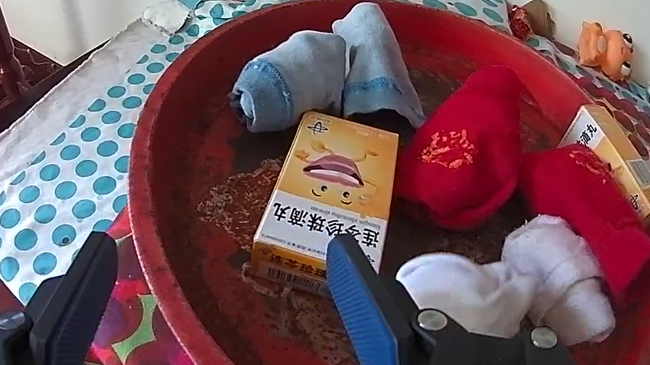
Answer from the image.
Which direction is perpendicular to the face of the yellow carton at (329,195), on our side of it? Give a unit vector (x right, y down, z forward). x=0.17, y=-0.64, z=-0.75
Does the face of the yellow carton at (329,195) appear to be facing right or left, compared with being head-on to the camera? Right.
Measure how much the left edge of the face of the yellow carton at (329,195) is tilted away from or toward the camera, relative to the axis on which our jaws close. Away from the camera by 1°.
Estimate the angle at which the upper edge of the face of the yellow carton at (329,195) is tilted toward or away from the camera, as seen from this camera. Away from the camera by 39°.
